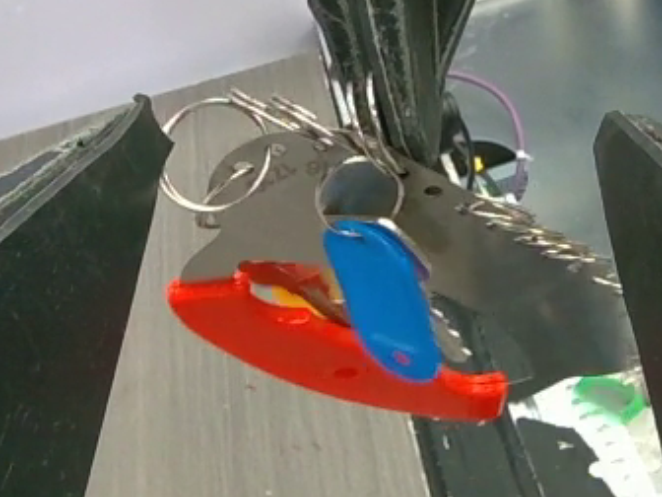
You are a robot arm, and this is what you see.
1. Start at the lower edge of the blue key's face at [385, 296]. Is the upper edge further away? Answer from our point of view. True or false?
false
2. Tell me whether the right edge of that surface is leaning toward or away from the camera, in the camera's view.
toward
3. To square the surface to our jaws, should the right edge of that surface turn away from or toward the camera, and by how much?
turn it away from the camera by 14°
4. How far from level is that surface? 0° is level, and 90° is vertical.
73°
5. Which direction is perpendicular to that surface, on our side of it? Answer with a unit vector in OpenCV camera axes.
x=-0.31, y=0.62, z=-0.72
